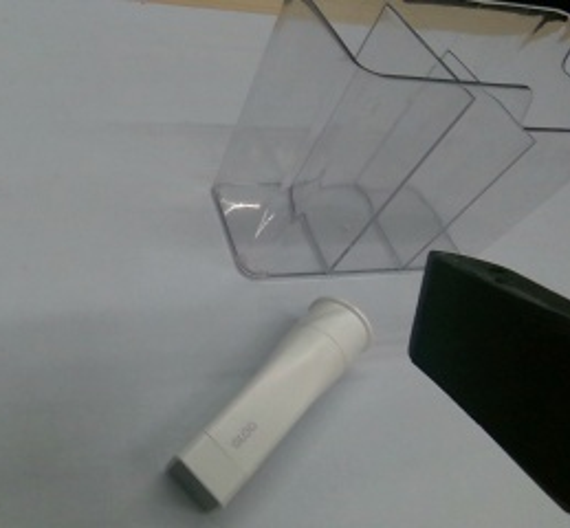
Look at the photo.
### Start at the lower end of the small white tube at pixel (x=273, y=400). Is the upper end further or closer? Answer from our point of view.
Further.

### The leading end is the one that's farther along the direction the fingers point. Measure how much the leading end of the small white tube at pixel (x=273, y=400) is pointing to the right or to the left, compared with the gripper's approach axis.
Right by 47 degrees.

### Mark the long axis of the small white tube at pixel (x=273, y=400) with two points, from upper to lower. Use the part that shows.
(x=355, y=307) and (x=189, y=494)

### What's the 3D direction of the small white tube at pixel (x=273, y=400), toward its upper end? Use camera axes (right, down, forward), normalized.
[0.54, -0.50, 0.68]

